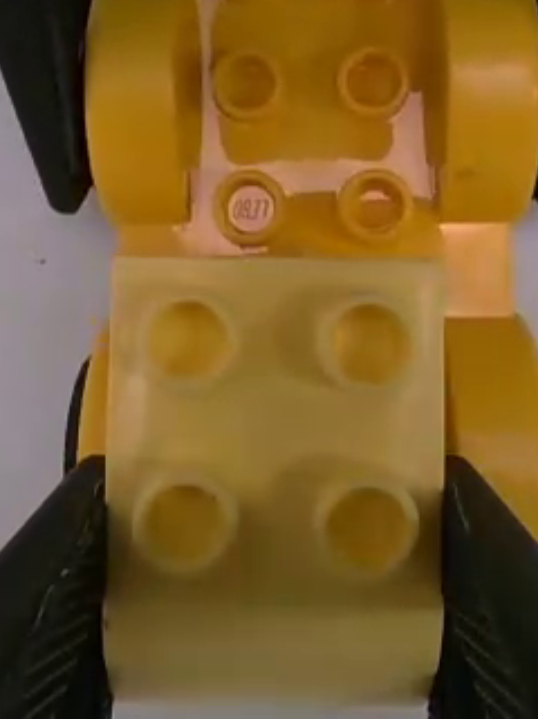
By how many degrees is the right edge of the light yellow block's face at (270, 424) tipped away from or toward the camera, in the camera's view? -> toward the camera by 2 degrees
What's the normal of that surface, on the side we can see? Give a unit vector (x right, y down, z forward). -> (-0.03, 0.07, -1.00)
